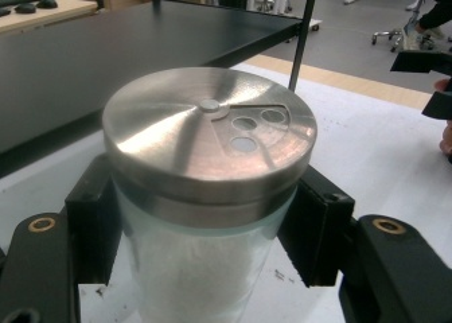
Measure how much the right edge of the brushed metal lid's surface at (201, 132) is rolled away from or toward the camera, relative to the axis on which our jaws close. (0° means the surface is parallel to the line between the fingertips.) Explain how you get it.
Normal (right, down, forward): [0.13, -0.72, -0.68]
Line between the fingertips: [0.98, 0.00, 0.20]
Result: Toward the camera by 1°.

